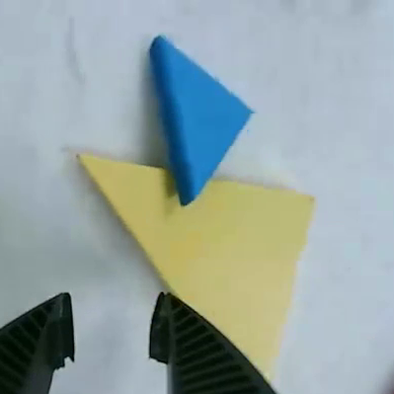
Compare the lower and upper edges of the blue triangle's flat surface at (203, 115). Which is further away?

upper

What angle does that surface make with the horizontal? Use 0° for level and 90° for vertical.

10°

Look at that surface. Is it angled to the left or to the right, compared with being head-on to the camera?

right

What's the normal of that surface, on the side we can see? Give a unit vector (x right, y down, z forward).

[0.34, -0.11, -0.93]

